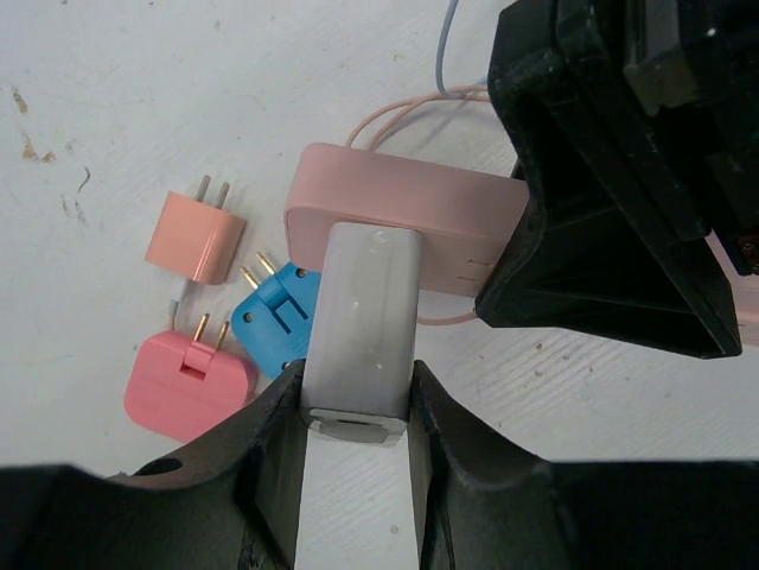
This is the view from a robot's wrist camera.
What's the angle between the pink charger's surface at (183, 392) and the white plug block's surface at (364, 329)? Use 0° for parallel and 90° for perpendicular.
29 degrees
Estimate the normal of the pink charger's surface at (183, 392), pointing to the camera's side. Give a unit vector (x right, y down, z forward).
x=-0.06, y=0.04, z=-1.00
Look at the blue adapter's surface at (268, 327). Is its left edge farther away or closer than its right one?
Farther away
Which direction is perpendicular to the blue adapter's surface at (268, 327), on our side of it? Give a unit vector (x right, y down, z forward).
x=-0.09, y=-0.07, z=-0.99
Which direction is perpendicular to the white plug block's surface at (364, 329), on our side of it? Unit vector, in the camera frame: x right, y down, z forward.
x=0.03, y=-0.45, z=-0.89
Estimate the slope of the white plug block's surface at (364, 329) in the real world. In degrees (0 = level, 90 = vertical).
26 degrees
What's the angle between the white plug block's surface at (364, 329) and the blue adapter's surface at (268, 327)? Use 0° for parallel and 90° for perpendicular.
24 degrees
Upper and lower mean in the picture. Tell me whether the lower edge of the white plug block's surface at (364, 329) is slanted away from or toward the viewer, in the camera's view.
Toward
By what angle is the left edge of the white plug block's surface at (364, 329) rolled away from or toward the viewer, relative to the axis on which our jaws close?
2 degrees toward
